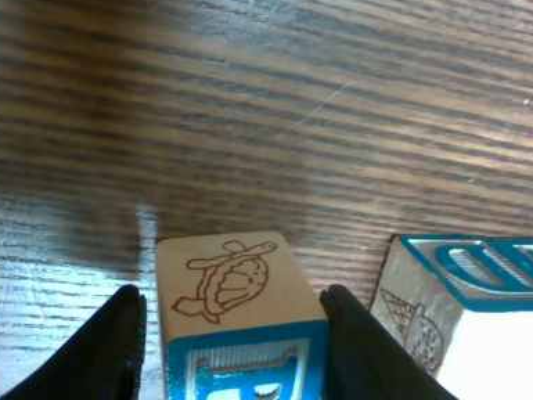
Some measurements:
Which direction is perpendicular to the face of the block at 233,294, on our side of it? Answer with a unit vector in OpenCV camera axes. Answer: (0.04, -0.90, -0.43)
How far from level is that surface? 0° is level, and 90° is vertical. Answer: 88°
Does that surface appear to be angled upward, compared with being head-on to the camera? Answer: yep
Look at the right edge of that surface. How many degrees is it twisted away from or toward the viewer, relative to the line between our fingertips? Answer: 0°
